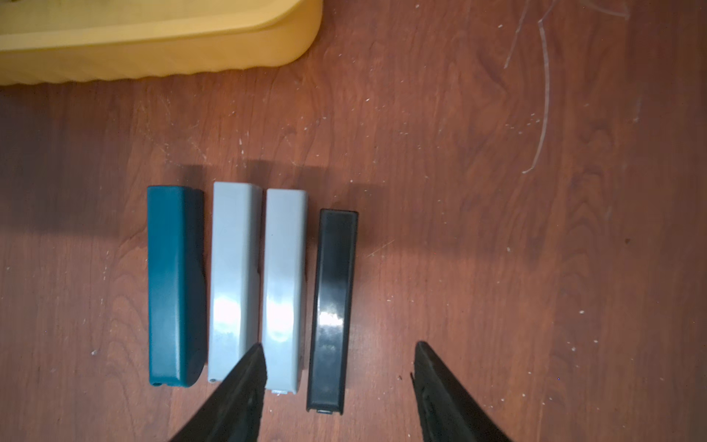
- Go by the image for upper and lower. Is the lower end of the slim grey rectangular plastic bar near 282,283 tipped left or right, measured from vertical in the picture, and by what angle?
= 2 deg left
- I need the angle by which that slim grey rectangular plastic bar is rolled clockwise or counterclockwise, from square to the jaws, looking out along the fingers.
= 2 deg clockwise
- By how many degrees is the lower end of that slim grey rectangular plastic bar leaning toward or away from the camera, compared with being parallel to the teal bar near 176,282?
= 3 deg away
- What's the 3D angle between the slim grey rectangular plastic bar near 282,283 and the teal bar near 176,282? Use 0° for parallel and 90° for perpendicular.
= 4 deg
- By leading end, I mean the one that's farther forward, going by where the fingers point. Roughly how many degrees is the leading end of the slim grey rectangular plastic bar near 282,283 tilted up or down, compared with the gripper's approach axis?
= 66 deg up
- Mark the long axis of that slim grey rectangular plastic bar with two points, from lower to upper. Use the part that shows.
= 279,395 and 285,189
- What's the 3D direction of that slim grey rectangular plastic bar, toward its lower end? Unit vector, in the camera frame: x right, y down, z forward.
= (-0.04, 1.00, 0.05)
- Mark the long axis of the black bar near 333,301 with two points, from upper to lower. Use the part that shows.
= 339,210 and 326,413
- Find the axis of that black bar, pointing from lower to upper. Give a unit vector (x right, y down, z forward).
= (0.07, -1.00, -0.06)
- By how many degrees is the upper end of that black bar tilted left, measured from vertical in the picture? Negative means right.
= -4
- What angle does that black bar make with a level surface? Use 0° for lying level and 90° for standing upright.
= 3 deg
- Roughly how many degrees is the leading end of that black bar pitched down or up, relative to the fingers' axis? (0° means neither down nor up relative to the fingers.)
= 66 deg up
